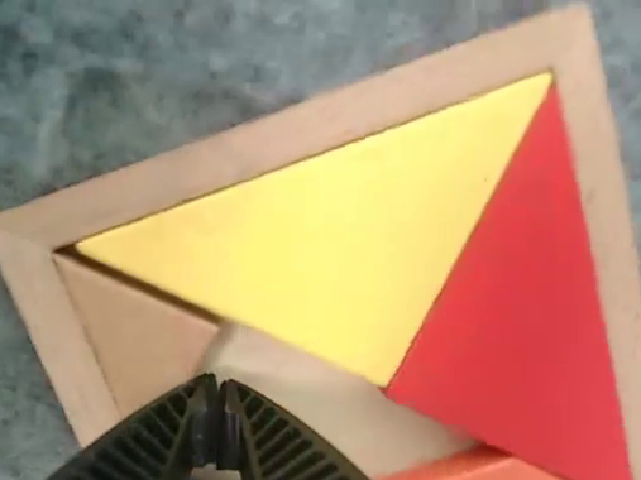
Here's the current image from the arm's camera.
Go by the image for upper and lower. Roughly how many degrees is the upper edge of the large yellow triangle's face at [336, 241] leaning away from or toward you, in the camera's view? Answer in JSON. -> {"direction": "toward", "degrees": 9}
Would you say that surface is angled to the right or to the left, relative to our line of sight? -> Right
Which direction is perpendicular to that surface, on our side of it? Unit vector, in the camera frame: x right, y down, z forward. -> x=0.18, y=0.14, z=-0.97
